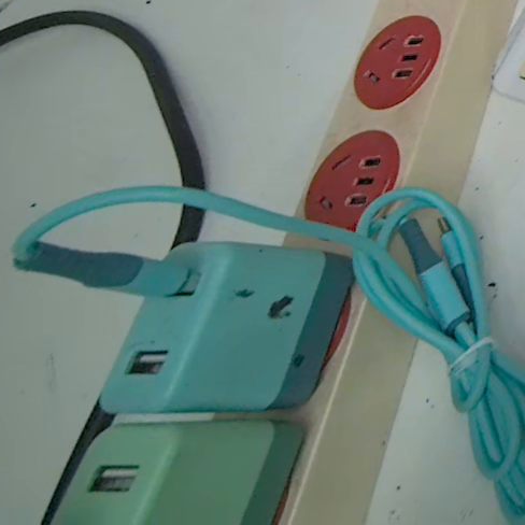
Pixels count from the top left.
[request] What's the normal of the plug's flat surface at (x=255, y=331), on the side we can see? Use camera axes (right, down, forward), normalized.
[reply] [0.61, 0.00, -0.79]
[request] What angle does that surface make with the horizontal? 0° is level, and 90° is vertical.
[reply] 88°.
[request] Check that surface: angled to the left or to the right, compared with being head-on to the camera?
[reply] To the right.
